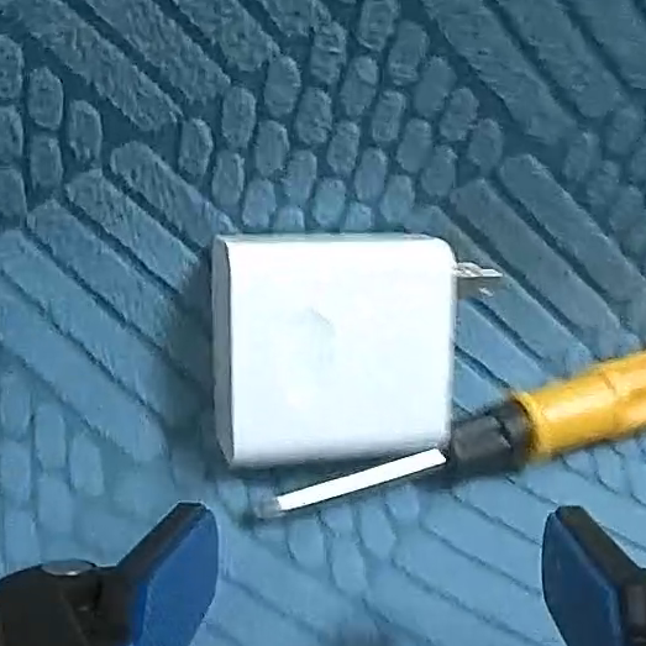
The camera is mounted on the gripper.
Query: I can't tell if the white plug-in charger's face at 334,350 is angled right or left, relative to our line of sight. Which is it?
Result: Right
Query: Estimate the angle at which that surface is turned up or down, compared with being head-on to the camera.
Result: Down by 9 deg
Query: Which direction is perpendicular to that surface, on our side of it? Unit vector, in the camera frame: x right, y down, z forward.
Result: (0.25, 0.13, -0.96)
